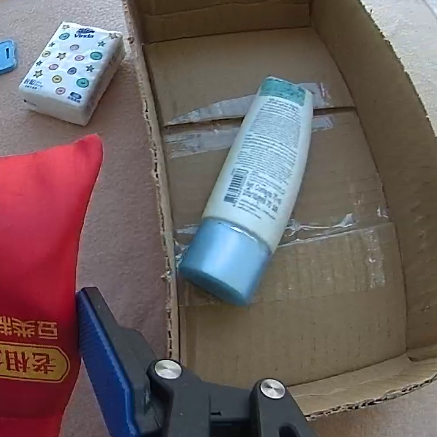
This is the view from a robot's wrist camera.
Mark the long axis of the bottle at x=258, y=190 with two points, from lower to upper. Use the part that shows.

x=211, y=293 and x=290, y=81

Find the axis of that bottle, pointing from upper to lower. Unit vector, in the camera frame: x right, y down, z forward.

(-0.41, 0.82, -0.40)

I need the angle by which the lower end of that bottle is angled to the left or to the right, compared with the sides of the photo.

20 deg left.

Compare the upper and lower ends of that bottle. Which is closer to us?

Lower.

